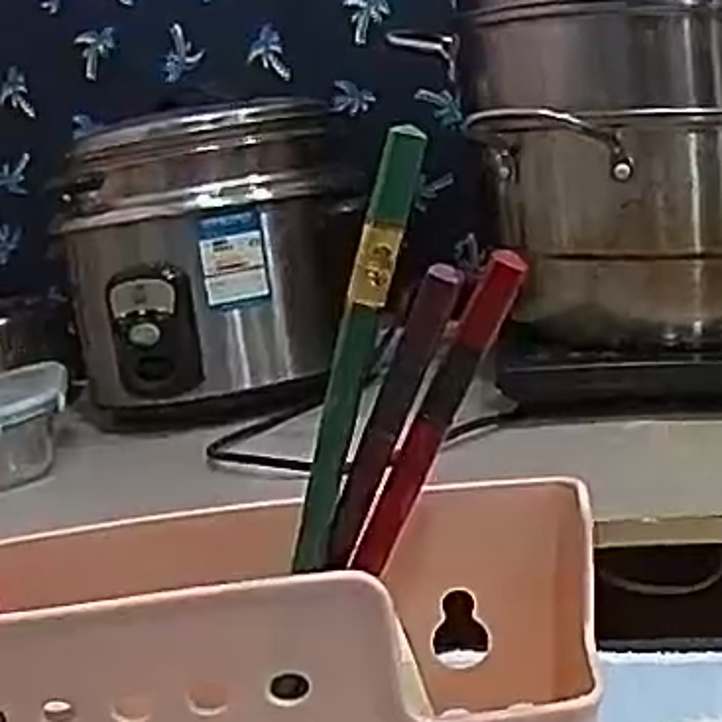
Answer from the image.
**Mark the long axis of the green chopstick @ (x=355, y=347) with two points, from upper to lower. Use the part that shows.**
(x=409, y=125) and (x=307, y=573)

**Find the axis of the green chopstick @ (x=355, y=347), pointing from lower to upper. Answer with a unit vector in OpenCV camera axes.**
x=0.20, y=-0.95, z=-0.23

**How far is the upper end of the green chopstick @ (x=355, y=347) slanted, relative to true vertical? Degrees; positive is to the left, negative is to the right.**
-18

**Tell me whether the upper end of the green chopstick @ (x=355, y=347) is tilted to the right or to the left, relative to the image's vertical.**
right

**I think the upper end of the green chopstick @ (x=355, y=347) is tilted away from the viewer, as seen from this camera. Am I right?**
no

